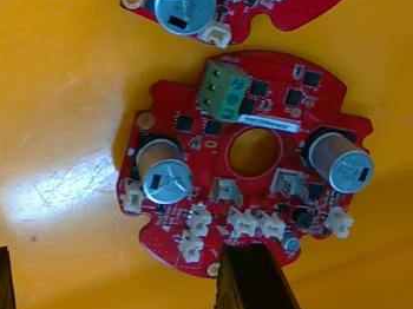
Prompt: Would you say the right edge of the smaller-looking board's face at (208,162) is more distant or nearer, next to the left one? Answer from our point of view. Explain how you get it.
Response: Normal (right, down, forward): (0.28, 0.46, -0.84)
Result: More distant.

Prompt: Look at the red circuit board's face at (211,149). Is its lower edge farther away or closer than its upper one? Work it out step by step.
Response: Normal (right, down, forward): (0.28, 0.46, -0.84)
Result: Farther away.

